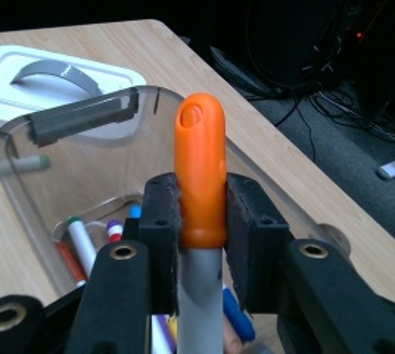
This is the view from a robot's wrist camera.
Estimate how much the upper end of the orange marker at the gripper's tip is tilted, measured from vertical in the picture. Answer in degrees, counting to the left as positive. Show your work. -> Ends: upper x=197, y=93; lower x=206, y=248
Result: 3
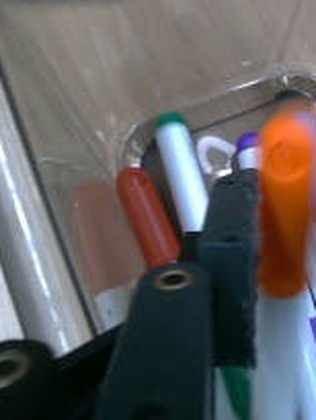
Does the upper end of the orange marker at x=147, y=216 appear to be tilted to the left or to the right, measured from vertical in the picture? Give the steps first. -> Ends: upper x=125, y=169; lower x=168, y=263
Result: To the left
